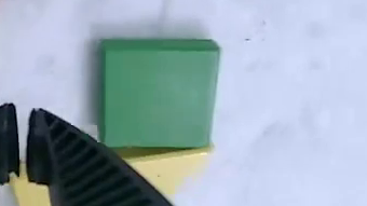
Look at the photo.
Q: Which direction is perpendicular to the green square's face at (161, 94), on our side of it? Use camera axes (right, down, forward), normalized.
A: (0.21, 0.38, -0.90)
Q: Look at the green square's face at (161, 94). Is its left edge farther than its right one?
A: no
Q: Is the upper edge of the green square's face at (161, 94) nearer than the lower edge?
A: yes
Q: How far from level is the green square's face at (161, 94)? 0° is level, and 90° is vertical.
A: 3 deg
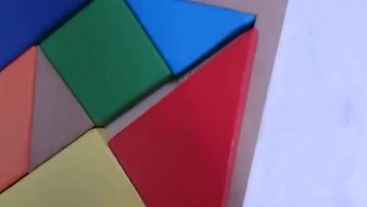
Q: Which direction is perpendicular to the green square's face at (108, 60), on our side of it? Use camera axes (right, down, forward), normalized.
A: (-0.30, 0.00, -0.95)
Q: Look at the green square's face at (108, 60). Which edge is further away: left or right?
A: left
